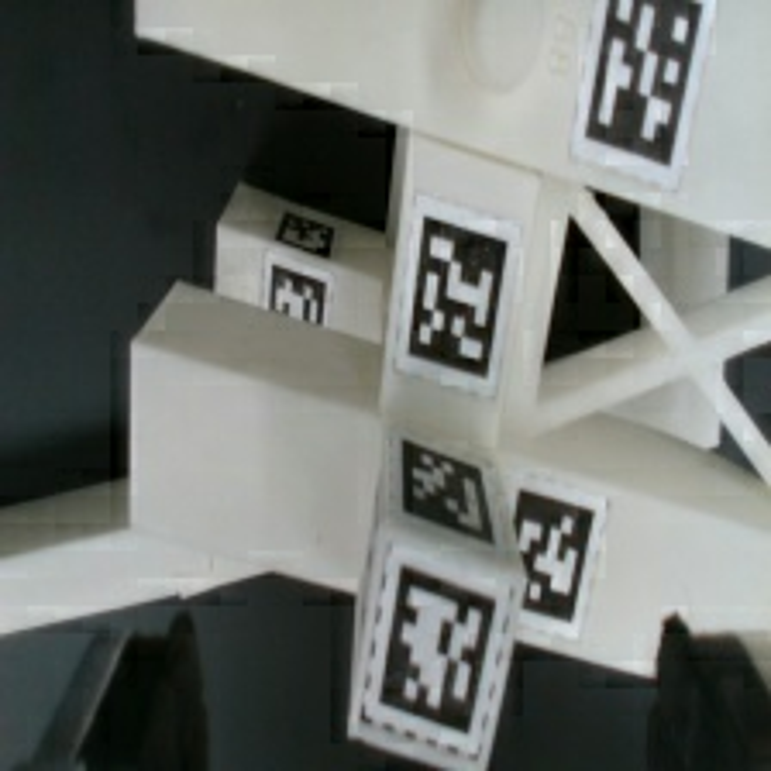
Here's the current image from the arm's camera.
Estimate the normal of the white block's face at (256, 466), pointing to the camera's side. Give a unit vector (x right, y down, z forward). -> (-0.01, 0.34, -0.94)
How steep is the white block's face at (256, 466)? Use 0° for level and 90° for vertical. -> 1°
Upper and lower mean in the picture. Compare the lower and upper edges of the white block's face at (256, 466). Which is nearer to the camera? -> the upper edge
